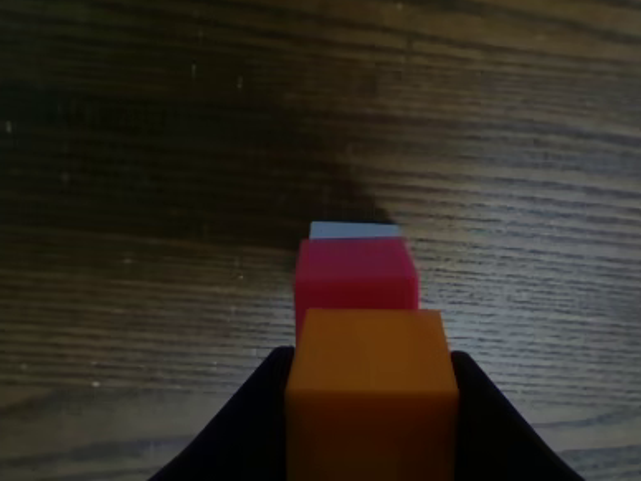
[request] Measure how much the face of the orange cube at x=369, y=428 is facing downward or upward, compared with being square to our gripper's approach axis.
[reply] Up by 19 degrees
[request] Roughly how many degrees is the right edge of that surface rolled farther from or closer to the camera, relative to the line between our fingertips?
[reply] Farther by 3 degrees
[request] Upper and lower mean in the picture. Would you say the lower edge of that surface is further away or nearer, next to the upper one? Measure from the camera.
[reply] Further away
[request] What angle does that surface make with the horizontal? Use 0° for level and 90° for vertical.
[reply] 5 degrees
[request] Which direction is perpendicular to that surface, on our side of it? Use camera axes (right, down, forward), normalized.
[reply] (-0.09, 0.24, -0.97)
